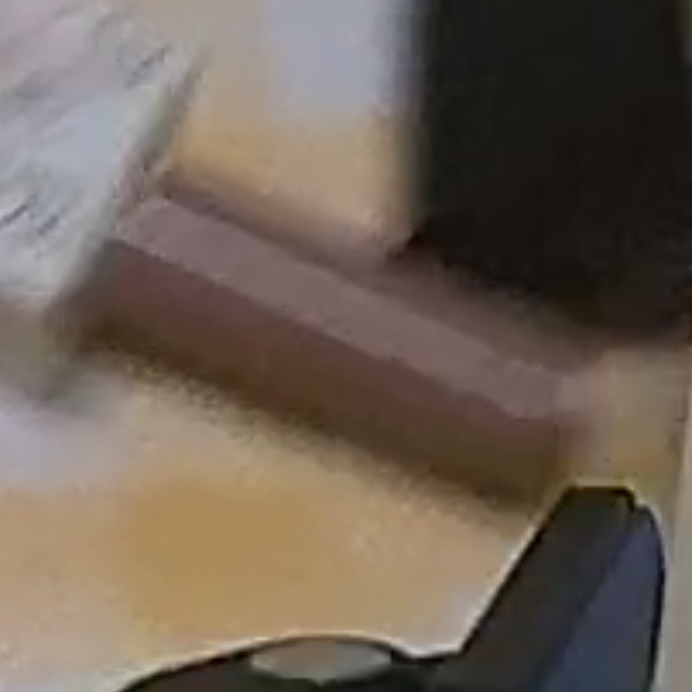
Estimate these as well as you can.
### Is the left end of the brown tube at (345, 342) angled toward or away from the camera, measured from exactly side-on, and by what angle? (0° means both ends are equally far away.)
0°

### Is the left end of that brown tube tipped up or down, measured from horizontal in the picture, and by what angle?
Up by 23°

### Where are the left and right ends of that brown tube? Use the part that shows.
(107, 239) and (585, 441)

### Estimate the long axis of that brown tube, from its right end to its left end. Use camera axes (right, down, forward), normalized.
[-0.92, -0.38, -0.01]

